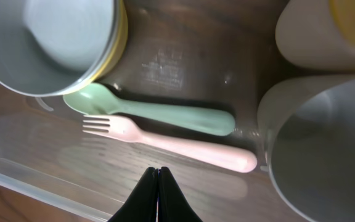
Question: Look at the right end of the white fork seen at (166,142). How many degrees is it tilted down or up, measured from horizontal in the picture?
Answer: 15 degrees down

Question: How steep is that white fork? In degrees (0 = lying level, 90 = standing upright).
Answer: 1 degree

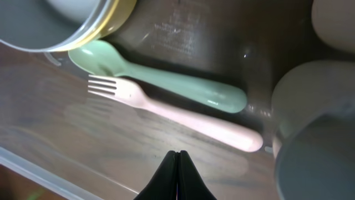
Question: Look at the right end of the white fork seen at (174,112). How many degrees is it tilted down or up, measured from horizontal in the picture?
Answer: 22 degrees down

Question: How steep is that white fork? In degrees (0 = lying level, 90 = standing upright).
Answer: 1 degree

